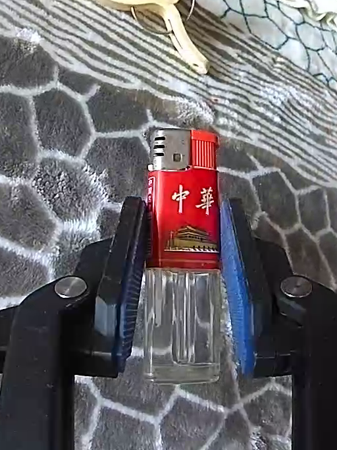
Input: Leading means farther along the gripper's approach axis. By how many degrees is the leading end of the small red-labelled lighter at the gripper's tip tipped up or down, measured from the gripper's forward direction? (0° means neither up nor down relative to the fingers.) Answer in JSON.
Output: {"direction": "up", "degrees": 54}
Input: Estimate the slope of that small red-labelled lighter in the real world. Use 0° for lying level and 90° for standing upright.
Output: 10 degrees
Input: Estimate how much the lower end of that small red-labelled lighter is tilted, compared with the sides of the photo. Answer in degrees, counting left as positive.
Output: 0
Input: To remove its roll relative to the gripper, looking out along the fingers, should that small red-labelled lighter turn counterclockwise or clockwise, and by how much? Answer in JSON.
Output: {"turn": "clockwise", "degrees": 1}
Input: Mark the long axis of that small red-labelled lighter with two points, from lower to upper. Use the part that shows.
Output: (182, 383) and (180, 129)
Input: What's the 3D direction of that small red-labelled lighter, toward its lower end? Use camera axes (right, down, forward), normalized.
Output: x=0.00, y=1.00, z=-0.07
